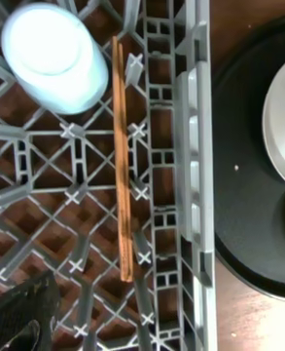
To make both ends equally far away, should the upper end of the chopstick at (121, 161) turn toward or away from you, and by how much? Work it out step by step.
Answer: Ends: upper (117, 36); lower (126, 281)
Axis, lower to upper (right, down, forward): x=-0.03, y=-1.00, z=-0.07
Result: Turn it 1° away from me.
